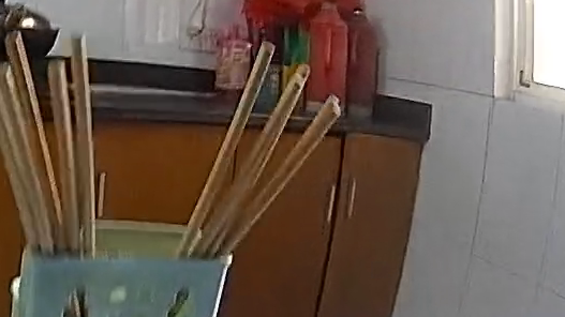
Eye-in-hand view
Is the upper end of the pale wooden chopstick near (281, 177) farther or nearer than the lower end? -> Nearer
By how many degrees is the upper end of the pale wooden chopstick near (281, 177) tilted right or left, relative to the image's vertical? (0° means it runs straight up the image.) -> Right by 38 degrees
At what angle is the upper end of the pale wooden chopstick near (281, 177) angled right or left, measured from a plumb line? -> Right by 31 degrees
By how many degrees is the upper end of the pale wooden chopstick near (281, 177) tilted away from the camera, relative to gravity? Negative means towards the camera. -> -6
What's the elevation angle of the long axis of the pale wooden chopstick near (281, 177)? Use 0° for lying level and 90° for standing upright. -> 59 degrees
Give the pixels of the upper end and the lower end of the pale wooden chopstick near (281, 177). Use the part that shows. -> (338, 101) and (220, 251)
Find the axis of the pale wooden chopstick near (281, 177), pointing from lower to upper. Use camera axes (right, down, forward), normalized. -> (0.63, -0.76, -0.18)
